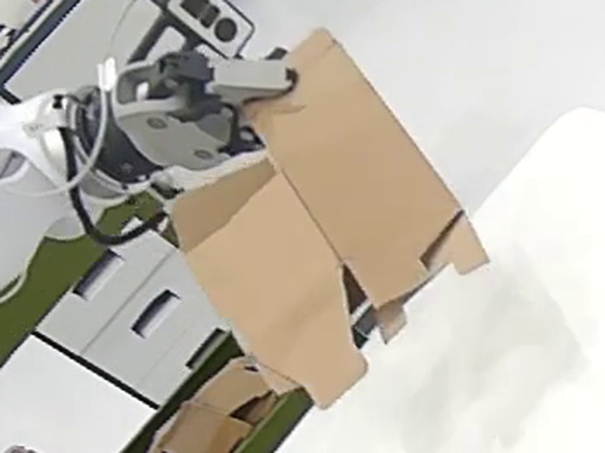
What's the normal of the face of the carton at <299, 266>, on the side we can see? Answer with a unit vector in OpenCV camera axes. [-0.42, -0.33, -0.85]
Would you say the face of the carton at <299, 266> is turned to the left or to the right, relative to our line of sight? To the left.
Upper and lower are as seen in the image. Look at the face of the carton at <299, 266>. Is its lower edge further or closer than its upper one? Closer.
